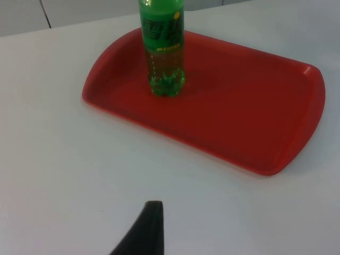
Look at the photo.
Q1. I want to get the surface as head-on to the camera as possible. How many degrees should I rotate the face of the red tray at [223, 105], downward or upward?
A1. turn it 44° downward

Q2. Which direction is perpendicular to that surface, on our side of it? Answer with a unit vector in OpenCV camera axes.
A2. [-0.04, -0.65, -0.76]

